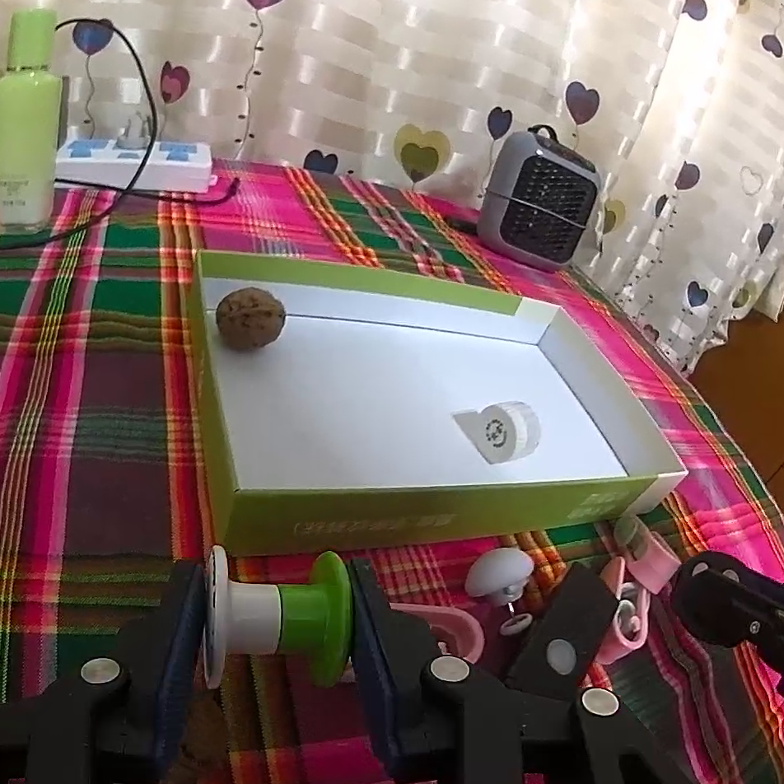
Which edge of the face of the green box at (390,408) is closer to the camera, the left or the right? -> Left
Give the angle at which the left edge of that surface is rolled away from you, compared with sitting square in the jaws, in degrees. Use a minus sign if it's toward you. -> -11
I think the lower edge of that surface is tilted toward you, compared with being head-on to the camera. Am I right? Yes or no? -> Yes
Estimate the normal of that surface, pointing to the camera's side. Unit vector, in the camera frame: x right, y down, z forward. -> x=0.36, y=-0.72, z=-0.59
